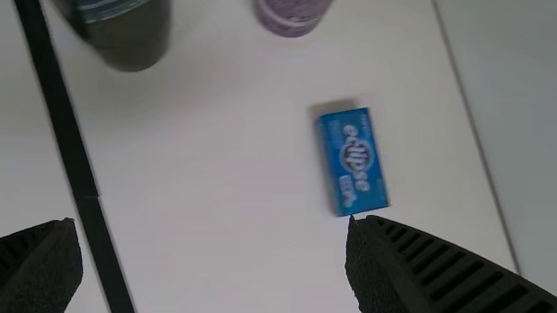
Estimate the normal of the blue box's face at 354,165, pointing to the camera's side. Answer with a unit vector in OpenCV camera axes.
(0.15, -0.15, -0.98)

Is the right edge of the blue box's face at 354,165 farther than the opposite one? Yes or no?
yes

